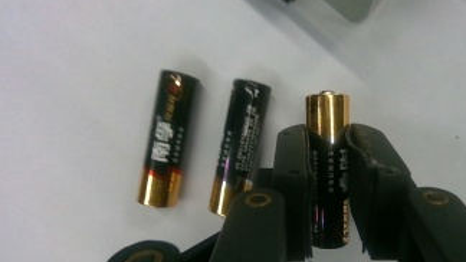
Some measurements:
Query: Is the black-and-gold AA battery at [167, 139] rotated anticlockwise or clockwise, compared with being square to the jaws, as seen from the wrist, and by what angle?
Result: 11 degrees clockwise
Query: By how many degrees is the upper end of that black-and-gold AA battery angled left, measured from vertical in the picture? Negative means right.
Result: -9
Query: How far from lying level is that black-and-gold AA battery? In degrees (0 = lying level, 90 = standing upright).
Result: 2 degrees
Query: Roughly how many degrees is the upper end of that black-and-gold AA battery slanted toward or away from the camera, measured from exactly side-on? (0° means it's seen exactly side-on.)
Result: 6 degrees toward
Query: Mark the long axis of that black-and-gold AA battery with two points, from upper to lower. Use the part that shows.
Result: [177, 72] and [156, 206]
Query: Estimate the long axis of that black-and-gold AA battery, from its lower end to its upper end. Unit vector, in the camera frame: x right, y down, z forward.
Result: (0.18, -0.98, -0.04)
